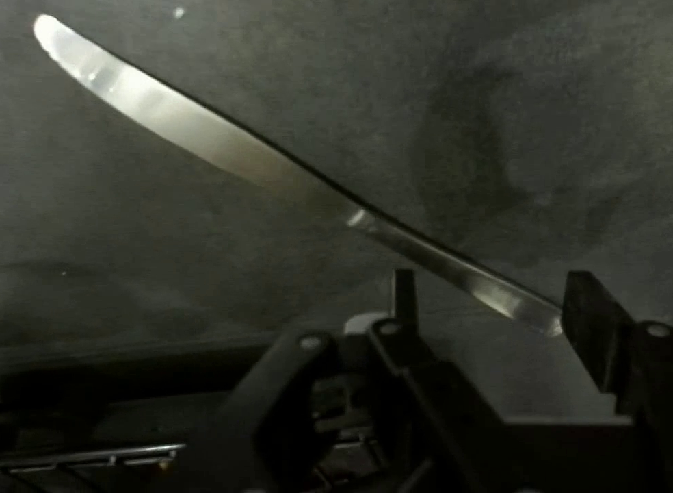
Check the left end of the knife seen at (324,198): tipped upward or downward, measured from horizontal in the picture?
Upward

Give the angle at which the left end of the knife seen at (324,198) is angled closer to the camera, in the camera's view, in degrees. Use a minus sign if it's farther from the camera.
21

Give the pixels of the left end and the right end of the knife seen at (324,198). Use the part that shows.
(26,36) and (564,327)

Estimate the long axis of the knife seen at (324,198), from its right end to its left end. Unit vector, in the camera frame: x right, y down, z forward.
(-0.84, -0.42, -0.33)

